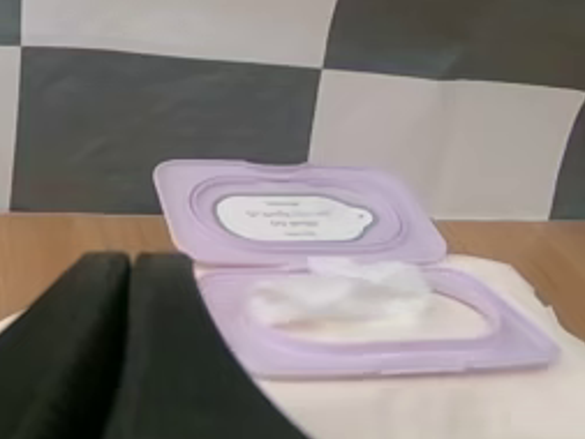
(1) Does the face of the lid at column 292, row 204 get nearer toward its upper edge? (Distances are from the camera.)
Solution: No
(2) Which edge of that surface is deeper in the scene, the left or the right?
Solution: Right
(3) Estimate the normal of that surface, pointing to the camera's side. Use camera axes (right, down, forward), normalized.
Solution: [0.22, -0.84, -0.50]
